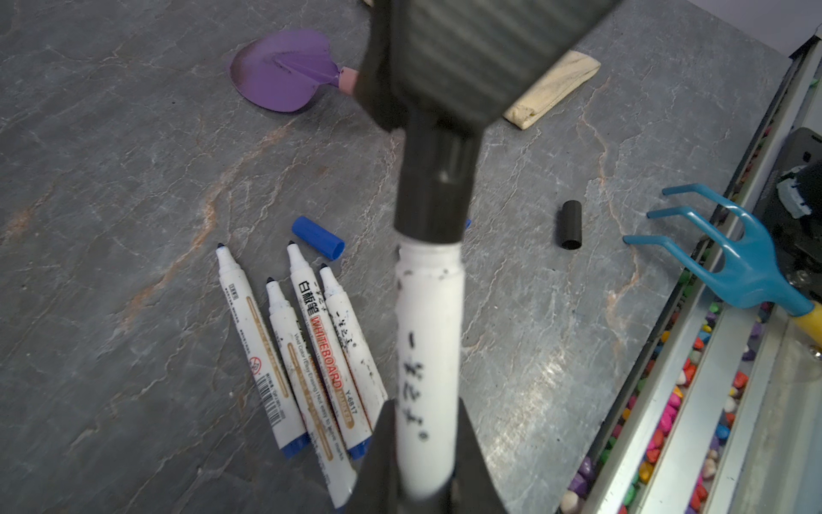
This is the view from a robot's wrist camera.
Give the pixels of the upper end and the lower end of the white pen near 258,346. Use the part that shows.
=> 220,243 and 297,452
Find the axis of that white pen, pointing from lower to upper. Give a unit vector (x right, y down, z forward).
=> (-0.52, -0.80, 0.31)
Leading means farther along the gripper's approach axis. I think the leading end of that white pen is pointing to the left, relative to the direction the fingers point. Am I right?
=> Yes
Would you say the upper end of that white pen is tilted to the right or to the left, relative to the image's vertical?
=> Left
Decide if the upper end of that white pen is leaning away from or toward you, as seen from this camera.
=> Away
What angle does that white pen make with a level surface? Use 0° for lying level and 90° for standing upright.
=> 0°
